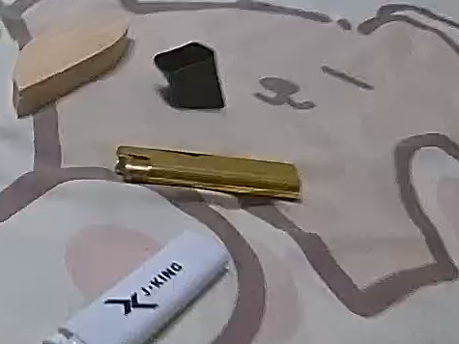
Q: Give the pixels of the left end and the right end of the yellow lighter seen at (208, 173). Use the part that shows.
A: (115, 161) and (301, 185)
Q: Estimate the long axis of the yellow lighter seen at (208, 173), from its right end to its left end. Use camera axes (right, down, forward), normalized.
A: x=-0.97, y=-0.12, z=-0.20
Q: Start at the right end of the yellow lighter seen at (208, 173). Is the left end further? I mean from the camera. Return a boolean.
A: False
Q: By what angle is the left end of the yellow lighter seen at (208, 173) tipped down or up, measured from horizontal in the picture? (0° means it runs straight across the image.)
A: Up by 7°
